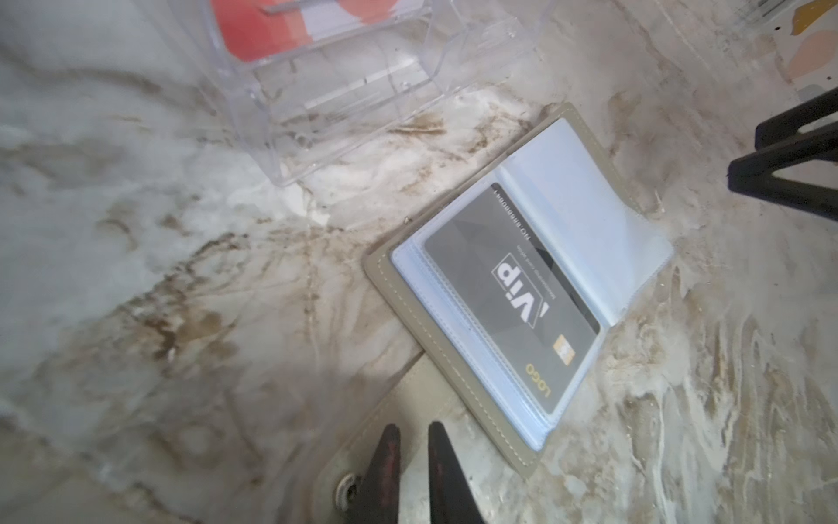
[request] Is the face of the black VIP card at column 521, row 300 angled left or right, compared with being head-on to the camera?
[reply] right
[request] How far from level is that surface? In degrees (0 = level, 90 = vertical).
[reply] 0 deg
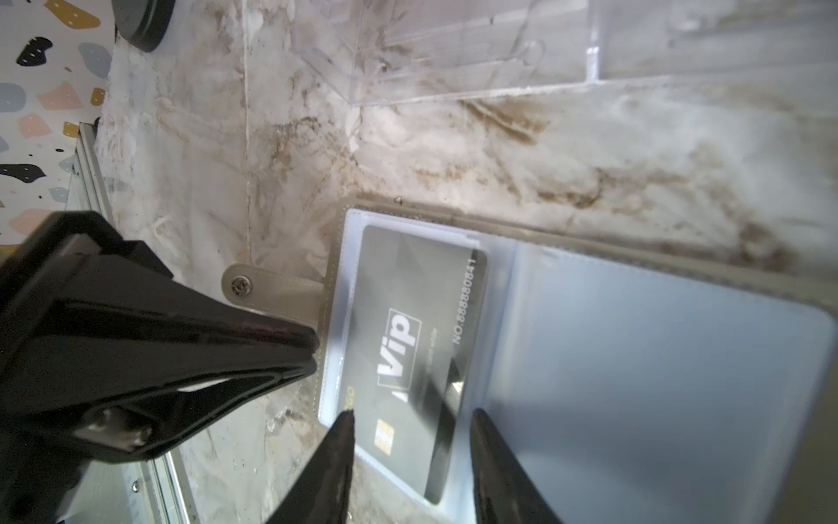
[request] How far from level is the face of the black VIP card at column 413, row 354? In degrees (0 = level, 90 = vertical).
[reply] 1 deg
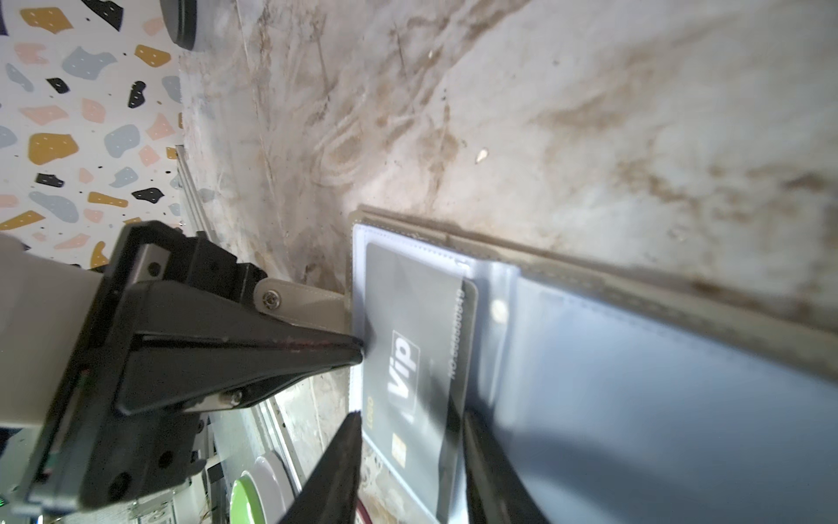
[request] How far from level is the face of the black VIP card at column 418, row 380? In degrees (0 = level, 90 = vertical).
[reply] 3 deg
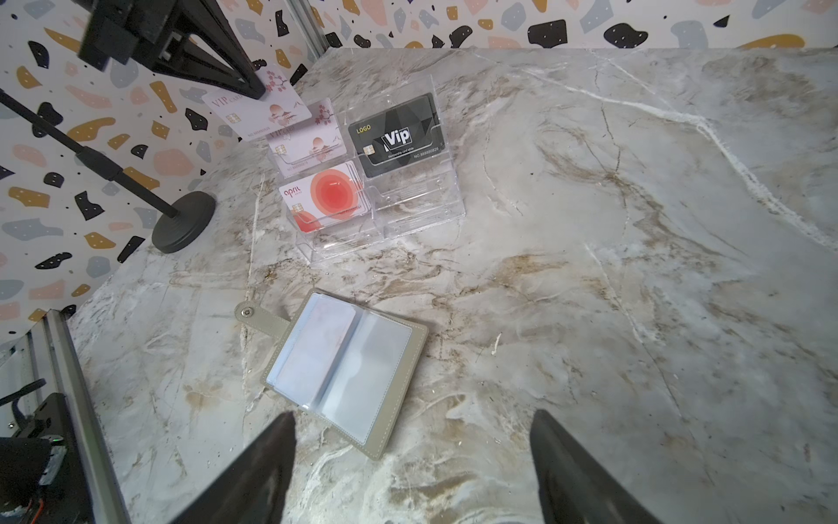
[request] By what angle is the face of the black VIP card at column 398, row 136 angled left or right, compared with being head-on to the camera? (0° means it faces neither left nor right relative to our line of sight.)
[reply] left by 5 deg
